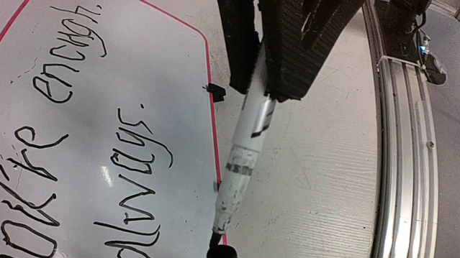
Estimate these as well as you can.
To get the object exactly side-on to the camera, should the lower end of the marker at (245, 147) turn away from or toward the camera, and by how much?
turn it toward the camera by 3°
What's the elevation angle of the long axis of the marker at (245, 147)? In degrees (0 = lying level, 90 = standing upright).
24°
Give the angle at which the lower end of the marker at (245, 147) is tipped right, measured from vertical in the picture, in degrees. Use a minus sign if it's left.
-15
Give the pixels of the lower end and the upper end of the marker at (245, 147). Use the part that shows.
(216, 247) and (272, 45)
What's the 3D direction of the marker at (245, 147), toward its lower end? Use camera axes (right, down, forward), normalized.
x=-0.26, y=0.97, z=-0.01
